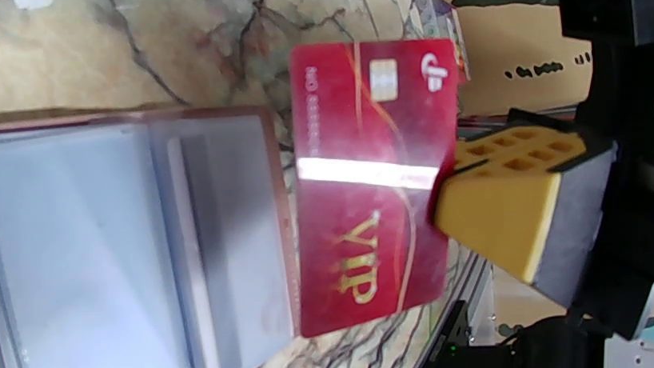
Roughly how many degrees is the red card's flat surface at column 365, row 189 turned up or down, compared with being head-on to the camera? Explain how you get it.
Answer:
Normal (right, down, forward): [0.41, 0.24, -0.88]
Result: Down by 16 degrees.
